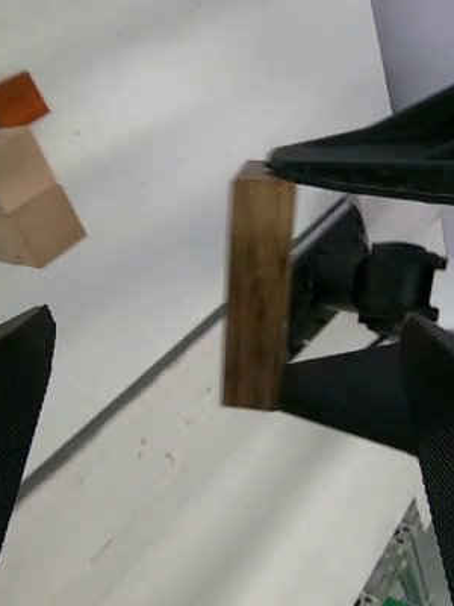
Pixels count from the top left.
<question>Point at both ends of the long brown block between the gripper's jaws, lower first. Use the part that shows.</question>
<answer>(253, 408) and (266, 163)</answer>
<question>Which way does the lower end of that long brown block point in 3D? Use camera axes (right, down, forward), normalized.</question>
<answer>(-0.03, 0.92, 0.39)</answer>
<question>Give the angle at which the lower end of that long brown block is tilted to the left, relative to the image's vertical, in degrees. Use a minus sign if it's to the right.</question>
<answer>3</answer>
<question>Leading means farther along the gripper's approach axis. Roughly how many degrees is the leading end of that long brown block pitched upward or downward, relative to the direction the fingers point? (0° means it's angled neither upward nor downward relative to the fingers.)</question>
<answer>57 deg up</answer>
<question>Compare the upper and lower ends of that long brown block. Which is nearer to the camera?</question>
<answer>Upper</answer>
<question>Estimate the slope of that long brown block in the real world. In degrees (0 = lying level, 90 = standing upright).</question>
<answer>9 deg</answer>
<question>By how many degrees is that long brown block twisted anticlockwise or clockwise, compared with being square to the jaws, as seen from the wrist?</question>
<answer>2 deg clockwise</answer>
